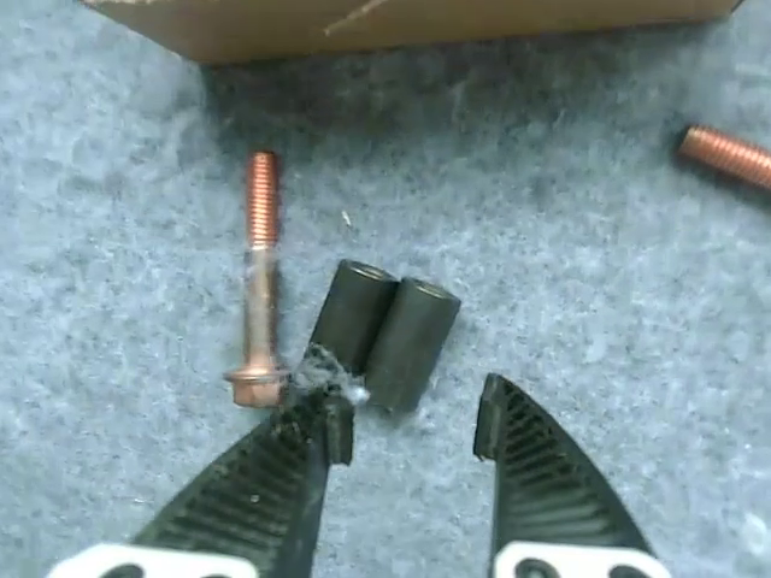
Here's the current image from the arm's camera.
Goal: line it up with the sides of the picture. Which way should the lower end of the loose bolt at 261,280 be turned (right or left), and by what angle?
Turn it 1 degree right.
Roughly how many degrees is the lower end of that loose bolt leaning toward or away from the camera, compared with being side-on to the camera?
3 degrees toward.
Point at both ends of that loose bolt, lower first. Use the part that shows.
260,407 and 262,151
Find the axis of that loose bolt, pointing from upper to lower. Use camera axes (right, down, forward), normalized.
(0.00, 1.00, -0.04)
